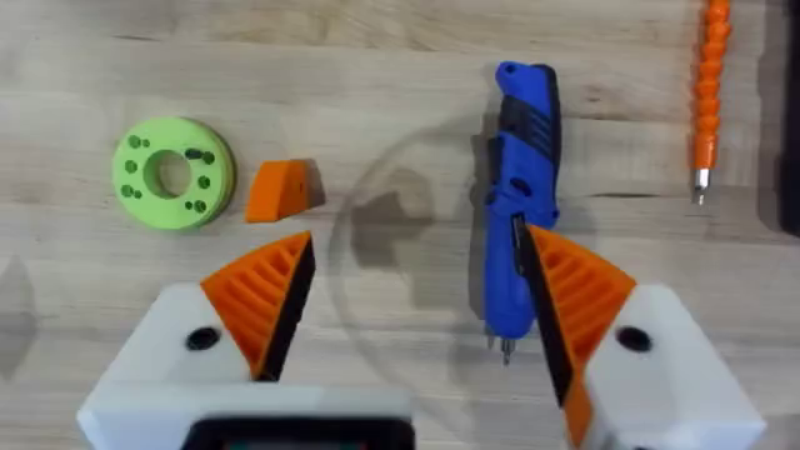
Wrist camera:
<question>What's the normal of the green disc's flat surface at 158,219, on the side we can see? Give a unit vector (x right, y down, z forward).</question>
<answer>x=-0.02, y=0.12, z=-0.99</answer>
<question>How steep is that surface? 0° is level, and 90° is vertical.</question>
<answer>0 degrees.</answer>
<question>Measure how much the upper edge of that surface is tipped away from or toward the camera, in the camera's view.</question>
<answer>7 degrees toward the camera.</answer>
